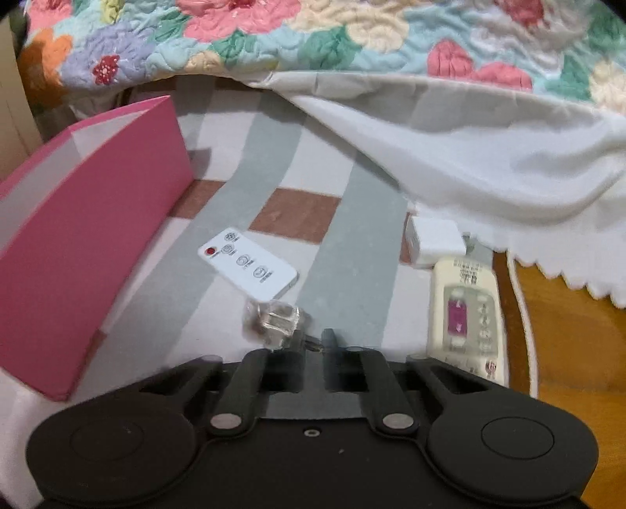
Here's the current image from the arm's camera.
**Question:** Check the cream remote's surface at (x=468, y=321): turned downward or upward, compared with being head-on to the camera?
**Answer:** Upward.

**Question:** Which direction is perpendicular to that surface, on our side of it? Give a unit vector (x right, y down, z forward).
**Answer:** [-0.04, -0.67, -0.74]

